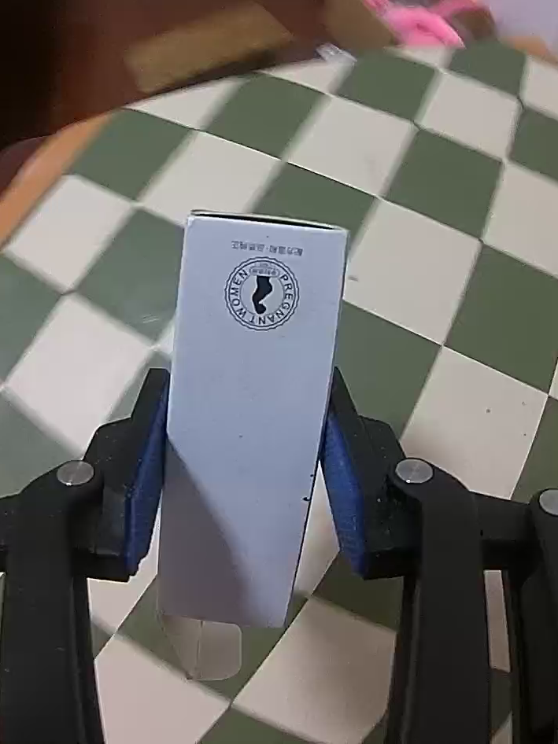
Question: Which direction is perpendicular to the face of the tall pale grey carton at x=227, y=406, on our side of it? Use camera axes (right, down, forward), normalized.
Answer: (-0.01, 0.22, -0.98)

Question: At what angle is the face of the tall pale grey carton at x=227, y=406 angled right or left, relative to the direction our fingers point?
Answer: 6° left

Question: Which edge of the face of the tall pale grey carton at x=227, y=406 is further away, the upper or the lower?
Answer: the lower edge

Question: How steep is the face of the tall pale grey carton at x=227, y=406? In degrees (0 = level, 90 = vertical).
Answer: 28°

